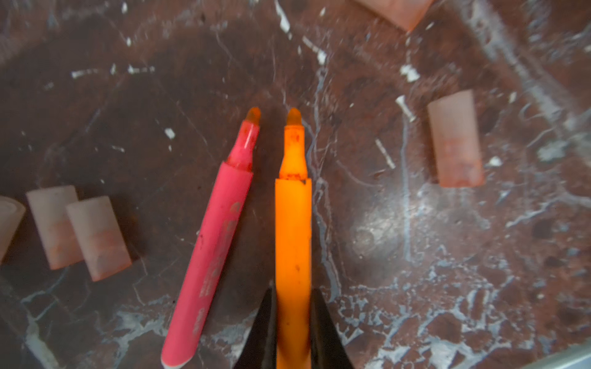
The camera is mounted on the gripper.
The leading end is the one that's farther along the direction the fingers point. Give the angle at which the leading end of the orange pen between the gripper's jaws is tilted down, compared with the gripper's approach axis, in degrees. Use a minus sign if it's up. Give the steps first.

Ends: upper x=293, y=108; lower x=293, y=368
Axis, lower to upper (right, down, forward): (0.00, -1.00, 0.02)
Fingers: (-0.02, -0.45, 0.89)
Result: -62

